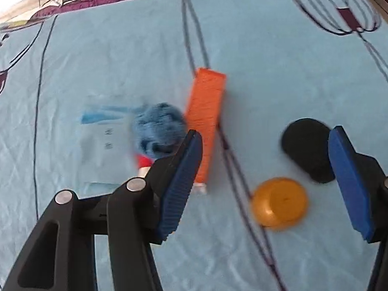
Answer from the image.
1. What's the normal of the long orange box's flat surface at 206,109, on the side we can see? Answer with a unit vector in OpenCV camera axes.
[0.03, -0.31, -0.95]
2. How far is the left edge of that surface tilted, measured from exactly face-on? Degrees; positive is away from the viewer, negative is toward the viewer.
-5
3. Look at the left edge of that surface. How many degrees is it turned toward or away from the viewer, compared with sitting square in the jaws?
15° toward the viewer
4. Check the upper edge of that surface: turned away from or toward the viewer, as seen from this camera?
away from the viewer
